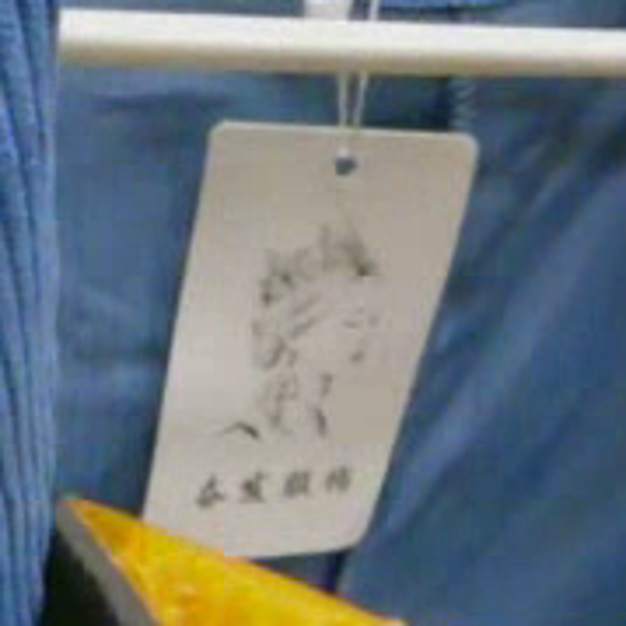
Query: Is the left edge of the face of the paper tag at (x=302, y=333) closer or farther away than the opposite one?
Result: closer
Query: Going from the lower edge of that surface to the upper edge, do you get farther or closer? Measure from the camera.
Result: closer
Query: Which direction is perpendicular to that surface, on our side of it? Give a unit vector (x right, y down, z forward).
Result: [0.44, 0.42, -0.79]
